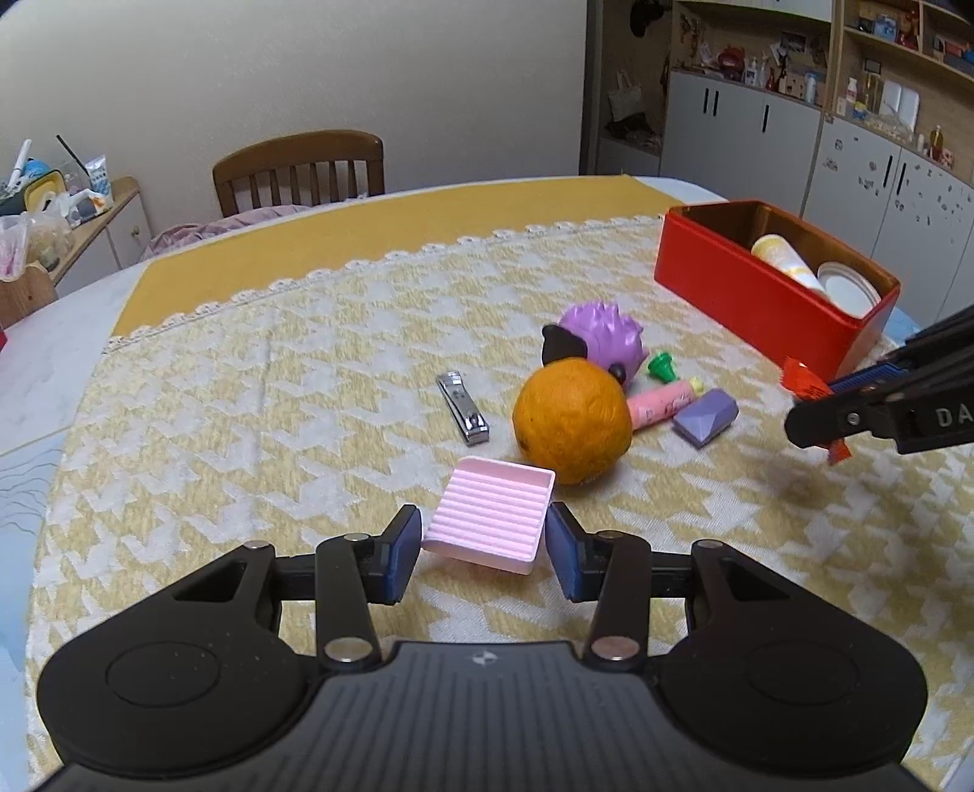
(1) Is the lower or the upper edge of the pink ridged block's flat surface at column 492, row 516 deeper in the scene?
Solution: Upper
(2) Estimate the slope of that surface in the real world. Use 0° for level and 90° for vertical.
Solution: 6 degrees
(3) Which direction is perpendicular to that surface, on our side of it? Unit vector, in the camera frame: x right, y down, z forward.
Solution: (-0.09, -0.75, -0.65)
